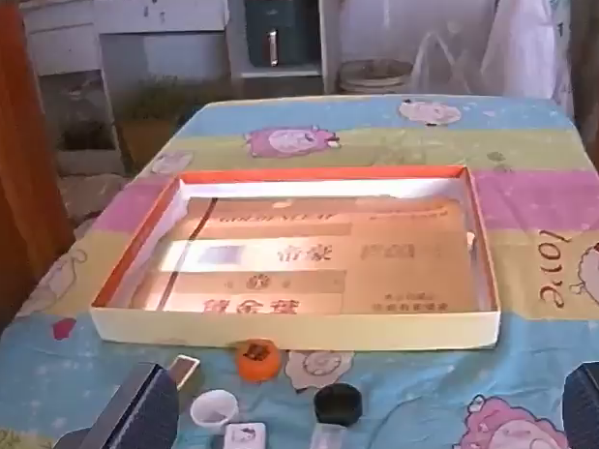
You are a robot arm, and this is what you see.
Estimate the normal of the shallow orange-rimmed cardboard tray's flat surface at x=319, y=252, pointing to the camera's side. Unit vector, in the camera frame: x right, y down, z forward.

(-0.11, -0.85, -0.52)

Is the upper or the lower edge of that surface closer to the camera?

the lower edge

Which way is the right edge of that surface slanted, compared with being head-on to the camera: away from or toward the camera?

toward the camera

